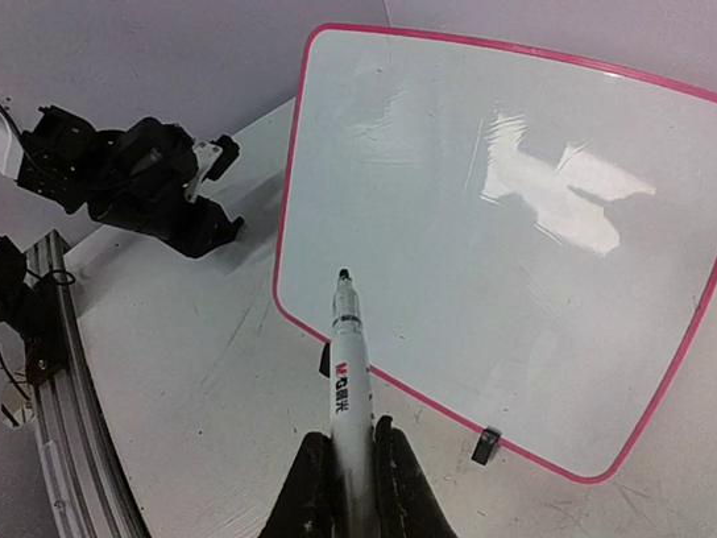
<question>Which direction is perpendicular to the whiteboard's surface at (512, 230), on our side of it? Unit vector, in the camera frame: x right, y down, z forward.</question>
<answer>x=-0.62, y=0.22, z=-0.76</answer>
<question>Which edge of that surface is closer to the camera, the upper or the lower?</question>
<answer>upper</answer>
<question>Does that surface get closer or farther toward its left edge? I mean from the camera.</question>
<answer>farther</answer>
